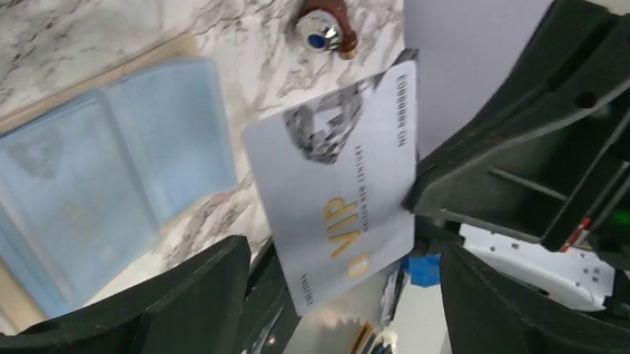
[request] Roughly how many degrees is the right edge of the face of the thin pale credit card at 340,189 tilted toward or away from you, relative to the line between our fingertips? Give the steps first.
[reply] Normal (right, down, forward): [0.50, 0.50, -0.70]
Line between the fingertips: [0.99, -0.01, -0.10]
Result: Away by 34°.
